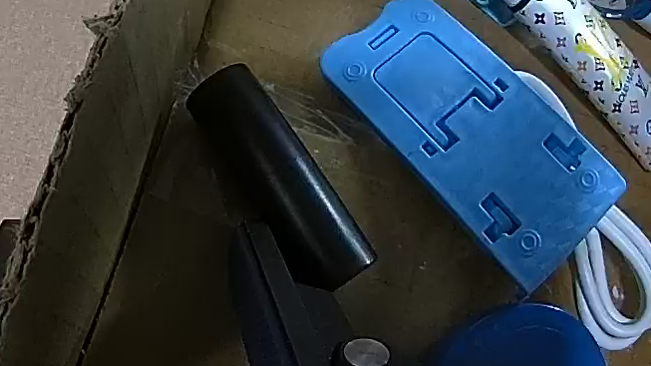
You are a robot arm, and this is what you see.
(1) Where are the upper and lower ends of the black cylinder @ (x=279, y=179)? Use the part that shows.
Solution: (x=210, y=76) and (x=347, y=281)
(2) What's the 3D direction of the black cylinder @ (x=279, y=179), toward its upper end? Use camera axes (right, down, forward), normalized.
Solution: [-0.57, -0.82, 0.11]
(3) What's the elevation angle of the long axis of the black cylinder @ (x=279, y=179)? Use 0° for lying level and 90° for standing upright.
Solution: 1 degree
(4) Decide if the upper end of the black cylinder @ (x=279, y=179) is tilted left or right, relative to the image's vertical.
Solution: Left
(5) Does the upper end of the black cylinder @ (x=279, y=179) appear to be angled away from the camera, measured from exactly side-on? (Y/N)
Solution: Y
